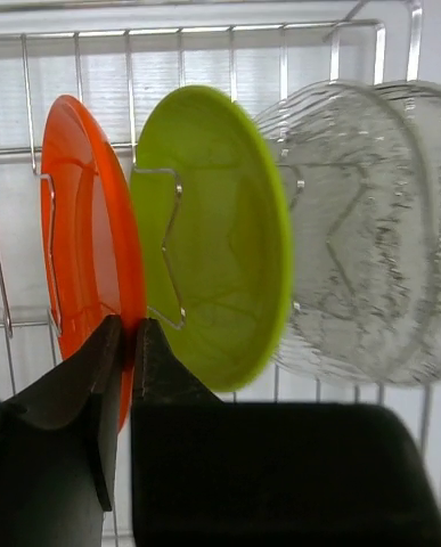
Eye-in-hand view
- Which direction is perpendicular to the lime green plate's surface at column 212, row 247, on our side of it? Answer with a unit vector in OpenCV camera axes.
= (-0.81, 0.12, -0.57)
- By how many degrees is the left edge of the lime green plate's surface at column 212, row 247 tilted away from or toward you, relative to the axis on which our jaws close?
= 63° away
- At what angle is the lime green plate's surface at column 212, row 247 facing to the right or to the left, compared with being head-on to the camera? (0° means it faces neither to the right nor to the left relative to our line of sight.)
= 56° left
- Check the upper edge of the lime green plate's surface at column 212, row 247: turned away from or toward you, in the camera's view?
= toward
